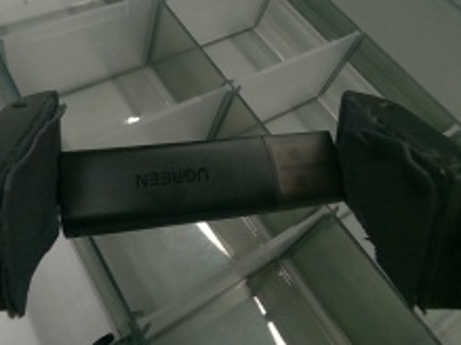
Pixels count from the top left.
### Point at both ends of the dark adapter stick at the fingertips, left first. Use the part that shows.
column 59, row 196 and column 340, row 166

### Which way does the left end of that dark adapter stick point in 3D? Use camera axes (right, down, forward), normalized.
[-0.96, 0.12, -0.25]

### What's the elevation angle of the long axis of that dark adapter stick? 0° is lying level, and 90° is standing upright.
6°

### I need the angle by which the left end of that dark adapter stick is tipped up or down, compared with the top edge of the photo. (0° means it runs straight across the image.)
6° down

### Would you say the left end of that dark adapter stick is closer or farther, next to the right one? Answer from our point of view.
closer

